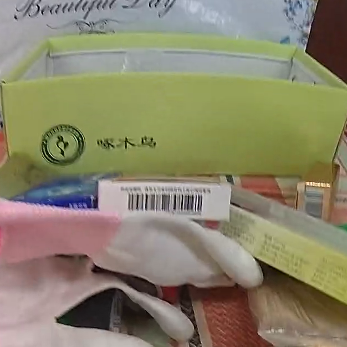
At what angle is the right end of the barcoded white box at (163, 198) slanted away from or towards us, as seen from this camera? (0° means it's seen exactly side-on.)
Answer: 0°
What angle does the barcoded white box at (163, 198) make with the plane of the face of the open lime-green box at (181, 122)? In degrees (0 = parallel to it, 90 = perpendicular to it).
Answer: 7°
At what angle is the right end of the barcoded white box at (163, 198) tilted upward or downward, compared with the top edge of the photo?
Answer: 3° downward
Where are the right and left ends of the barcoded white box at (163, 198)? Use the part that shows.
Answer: (230, 202) and (96, 195)
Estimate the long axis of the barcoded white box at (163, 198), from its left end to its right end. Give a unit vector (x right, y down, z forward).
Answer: (1.00, 0.09, 0.02)
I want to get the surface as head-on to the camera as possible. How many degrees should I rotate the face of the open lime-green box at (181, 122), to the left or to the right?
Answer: turn it 6° to the left
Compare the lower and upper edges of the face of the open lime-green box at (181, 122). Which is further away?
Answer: the lower edge
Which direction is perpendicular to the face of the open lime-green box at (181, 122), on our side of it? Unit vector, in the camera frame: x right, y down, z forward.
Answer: (0.09, 0.52, -0.85)
